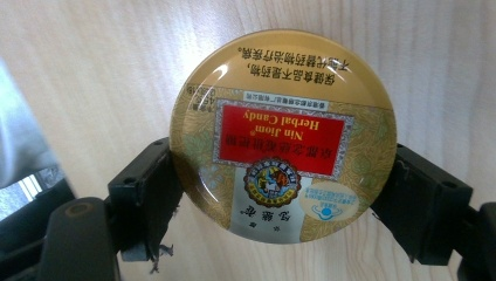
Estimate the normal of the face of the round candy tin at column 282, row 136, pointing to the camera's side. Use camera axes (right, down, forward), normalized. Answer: x=-0.11, y=0.30, z=-0.95
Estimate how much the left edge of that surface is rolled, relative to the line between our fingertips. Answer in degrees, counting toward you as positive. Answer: -7
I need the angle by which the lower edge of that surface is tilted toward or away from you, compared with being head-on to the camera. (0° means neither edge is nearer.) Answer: away by 17°
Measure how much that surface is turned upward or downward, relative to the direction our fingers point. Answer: down by 1°
